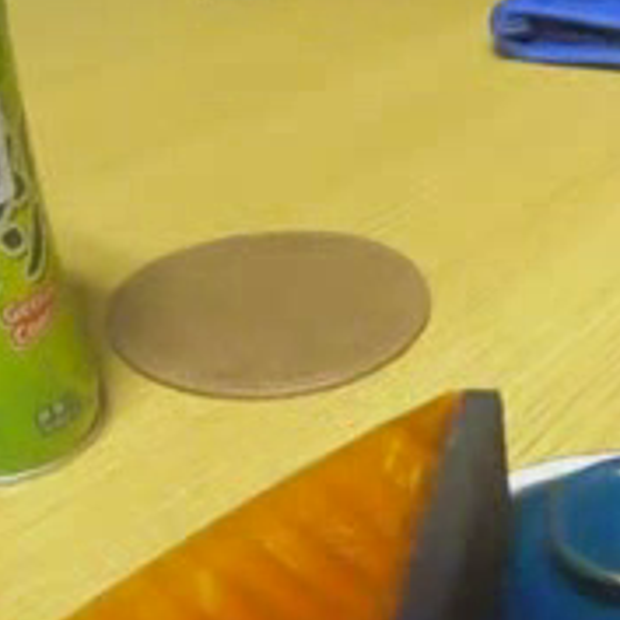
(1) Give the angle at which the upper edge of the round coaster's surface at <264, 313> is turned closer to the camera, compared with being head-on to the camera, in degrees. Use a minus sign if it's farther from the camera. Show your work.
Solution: Normal (right, down, forward): x=-0.05, y=-0.84, z=-0.54
Result: -57
